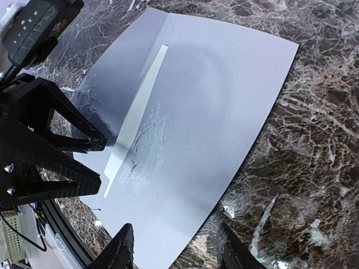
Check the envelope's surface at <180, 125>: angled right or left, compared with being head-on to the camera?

left

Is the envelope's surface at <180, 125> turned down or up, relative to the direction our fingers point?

up

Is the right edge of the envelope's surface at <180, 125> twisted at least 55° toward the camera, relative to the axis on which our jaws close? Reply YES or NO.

NO

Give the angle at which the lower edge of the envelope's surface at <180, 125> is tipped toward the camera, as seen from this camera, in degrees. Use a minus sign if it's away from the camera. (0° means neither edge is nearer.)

6

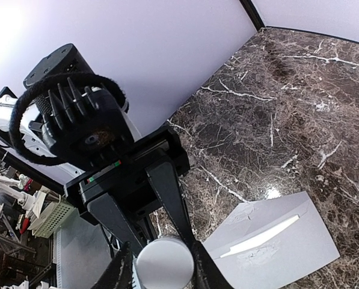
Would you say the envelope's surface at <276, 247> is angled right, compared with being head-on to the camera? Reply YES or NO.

NO

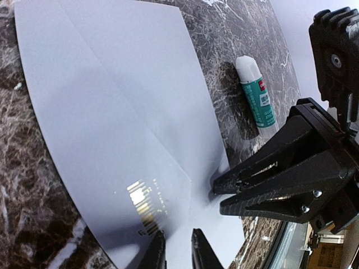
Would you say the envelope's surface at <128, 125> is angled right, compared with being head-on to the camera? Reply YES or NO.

YES

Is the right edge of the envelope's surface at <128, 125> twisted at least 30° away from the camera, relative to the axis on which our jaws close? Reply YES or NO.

YES

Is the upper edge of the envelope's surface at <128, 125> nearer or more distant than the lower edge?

more distant

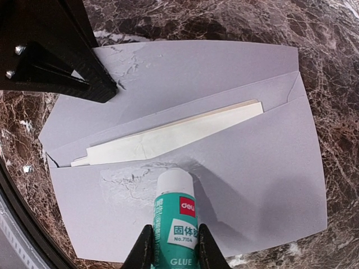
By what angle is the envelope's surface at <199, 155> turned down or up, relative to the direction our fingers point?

up by 23°

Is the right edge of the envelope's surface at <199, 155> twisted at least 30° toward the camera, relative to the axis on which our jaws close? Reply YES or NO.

NO

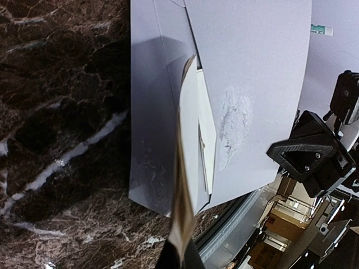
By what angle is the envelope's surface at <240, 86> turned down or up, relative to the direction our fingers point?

down by 14°

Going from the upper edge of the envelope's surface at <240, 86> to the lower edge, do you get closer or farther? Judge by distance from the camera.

farther

